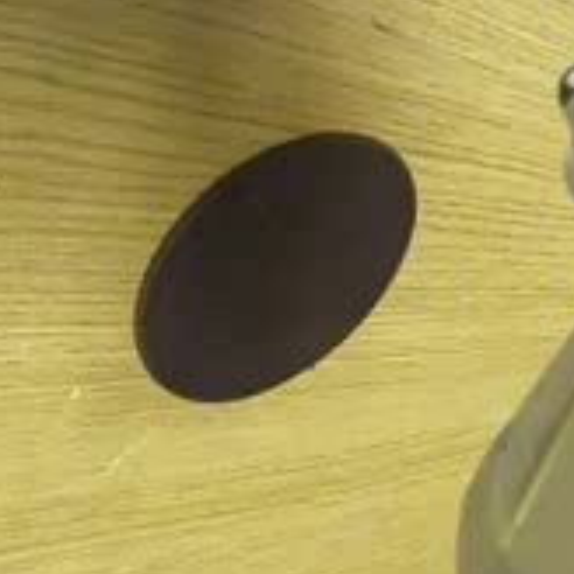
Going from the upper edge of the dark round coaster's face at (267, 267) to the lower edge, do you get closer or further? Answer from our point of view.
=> further
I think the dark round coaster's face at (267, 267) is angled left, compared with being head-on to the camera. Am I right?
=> no
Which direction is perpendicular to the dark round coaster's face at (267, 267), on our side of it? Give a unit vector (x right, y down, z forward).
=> (0.54, 0.56, -0.63)
